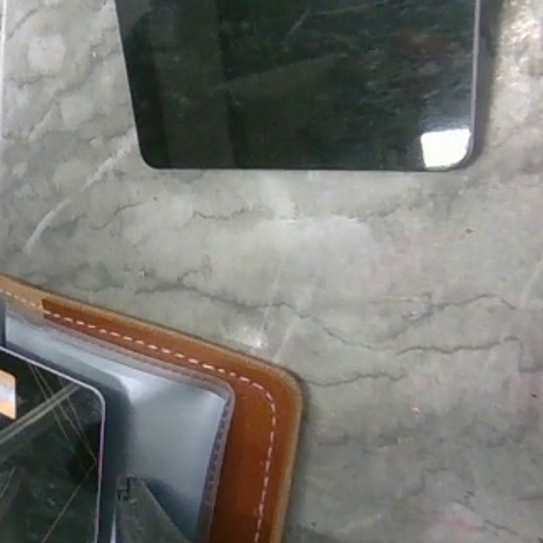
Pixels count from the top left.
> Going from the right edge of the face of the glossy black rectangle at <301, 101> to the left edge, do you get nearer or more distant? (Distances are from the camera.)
more distant
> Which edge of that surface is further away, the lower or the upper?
the lower edge
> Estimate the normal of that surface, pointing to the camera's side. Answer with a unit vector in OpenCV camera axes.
x=-0.53, y=0.31, z=-0.79
